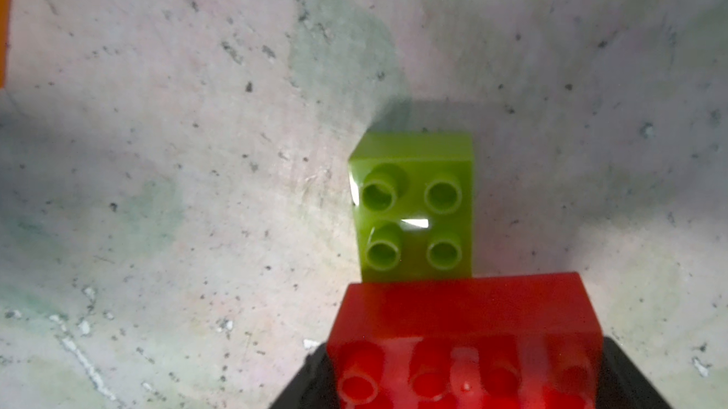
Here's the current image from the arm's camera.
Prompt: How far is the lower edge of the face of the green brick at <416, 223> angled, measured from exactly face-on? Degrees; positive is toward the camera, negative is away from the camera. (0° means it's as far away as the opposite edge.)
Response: -28

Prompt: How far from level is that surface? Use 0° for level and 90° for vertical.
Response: 7 deg

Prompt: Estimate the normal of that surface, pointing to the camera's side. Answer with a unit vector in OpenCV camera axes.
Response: x=-0.12, y=0.43, z=-0.89

